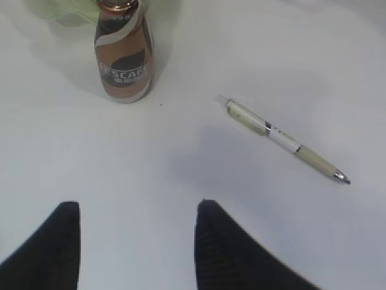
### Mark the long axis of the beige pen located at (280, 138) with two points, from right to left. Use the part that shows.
(350, 183) and (218, 98)

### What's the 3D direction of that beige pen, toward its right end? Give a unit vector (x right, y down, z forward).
[0.80, 0.58, -0.17]

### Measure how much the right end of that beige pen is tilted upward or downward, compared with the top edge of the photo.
33 deg down

